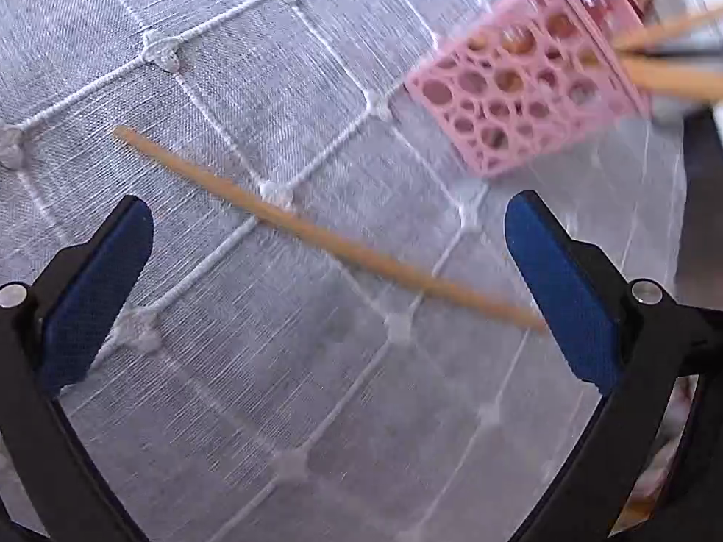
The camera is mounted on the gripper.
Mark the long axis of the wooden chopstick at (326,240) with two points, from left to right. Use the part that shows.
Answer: (115,127) and (548,326)
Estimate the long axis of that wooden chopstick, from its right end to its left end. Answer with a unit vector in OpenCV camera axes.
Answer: [-0.79, -0.35, -0.50]
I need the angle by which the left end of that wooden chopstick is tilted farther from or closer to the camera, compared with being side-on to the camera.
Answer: 33° closer to the camera
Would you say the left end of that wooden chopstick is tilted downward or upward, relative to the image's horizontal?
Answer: upward
